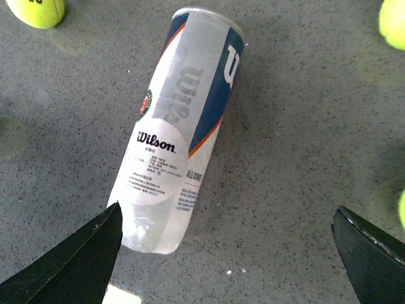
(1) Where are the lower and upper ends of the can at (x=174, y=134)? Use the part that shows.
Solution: (x=137, y=251) and (x=214, y=12)
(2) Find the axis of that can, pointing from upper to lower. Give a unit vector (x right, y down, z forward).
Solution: [-0.29, 0.95, -0.14]
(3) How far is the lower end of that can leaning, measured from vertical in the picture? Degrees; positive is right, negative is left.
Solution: -18
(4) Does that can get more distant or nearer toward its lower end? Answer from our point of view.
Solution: Nearer
